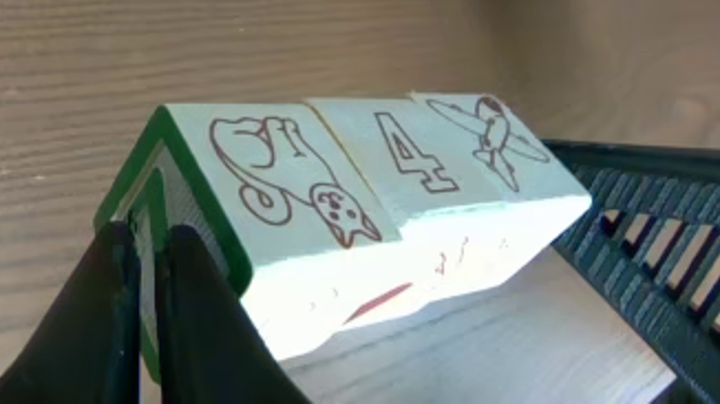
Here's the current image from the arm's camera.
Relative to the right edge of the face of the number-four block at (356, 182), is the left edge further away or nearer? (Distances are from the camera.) nearer
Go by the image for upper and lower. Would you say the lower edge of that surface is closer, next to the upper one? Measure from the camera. yes
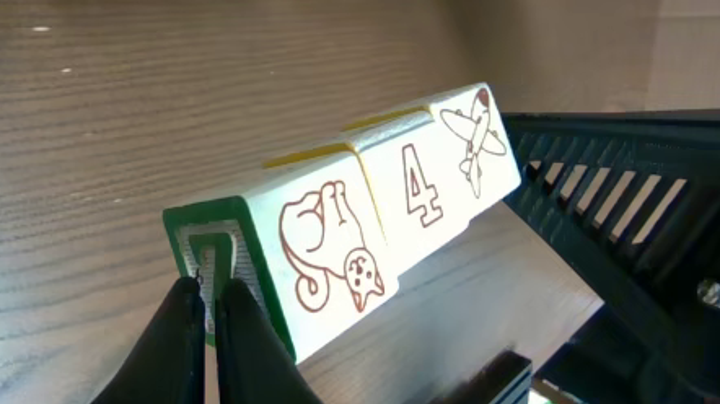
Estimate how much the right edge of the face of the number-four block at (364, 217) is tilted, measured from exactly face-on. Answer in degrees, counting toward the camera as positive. -48
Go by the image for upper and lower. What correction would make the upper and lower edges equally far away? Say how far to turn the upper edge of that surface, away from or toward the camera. turn it 4° toward the camera
